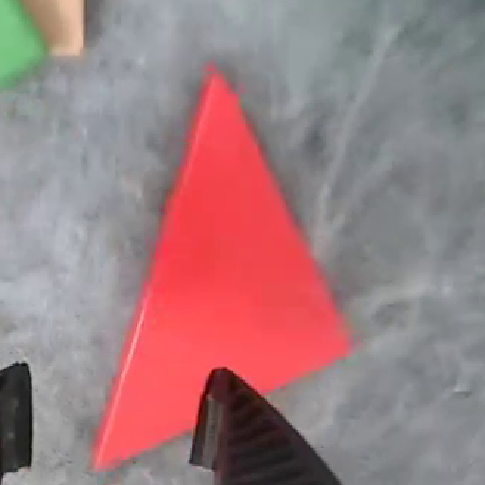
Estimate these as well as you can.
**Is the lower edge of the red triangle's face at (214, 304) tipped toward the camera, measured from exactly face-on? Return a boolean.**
False

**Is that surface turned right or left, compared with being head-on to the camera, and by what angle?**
11 degrees right.

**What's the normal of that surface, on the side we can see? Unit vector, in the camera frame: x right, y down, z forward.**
(0.21, 0.34, -0.91)

